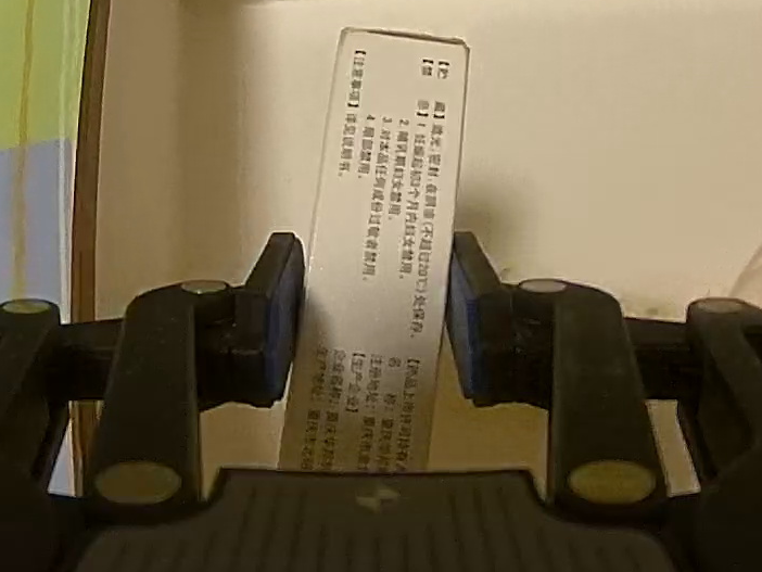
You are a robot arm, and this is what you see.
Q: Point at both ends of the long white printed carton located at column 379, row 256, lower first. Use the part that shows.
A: column 353, row 478 and column 405, row 32
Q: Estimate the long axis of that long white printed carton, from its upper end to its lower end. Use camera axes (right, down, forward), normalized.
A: [-0.11, 0.99, -0.09]
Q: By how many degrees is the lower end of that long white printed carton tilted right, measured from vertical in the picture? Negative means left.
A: -7
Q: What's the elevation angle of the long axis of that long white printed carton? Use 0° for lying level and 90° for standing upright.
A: 11 degrees
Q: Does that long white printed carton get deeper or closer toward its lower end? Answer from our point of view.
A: closer
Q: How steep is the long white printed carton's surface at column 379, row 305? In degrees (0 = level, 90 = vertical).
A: 12 degrees
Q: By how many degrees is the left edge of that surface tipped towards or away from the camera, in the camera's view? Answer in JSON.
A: {"direction": "towards", "degrees": 5}
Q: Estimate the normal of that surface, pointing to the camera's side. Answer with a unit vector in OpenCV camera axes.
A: [0.09, -0.08, -0.99]
